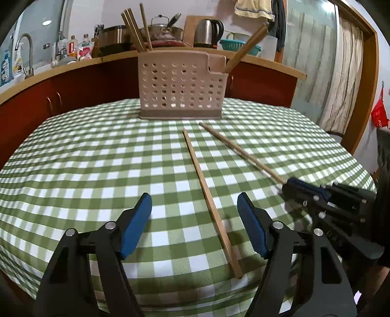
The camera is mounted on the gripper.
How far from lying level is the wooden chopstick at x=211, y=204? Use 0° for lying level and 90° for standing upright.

0°

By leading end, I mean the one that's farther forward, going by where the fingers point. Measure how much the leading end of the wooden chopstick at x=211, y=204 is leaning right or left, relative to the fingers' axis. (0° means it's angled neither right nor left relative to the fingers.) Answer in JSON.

{"direction": "left", "degrees": 14}

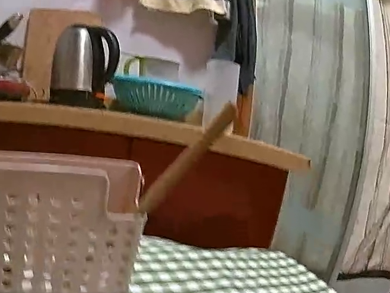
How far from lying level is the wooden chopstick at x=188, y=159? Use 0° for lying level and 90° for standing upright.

56°

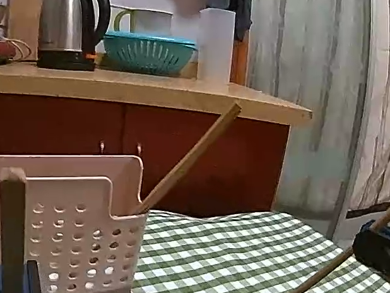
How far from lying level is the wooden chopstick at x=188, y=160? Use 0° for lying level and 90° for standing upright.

57°

